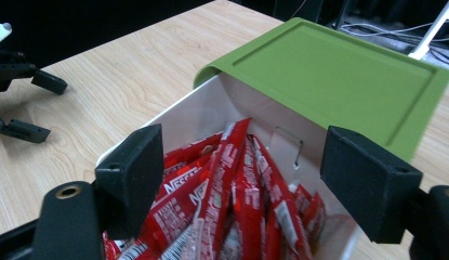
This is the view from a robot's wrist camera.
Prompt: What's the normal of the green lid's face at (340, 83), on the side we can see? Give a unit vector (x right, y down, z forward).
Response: x=0.02, y=-0.67, z=-0.74

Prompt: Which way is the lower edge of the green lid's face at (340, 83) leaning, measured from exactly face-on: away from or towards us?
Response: Towards.

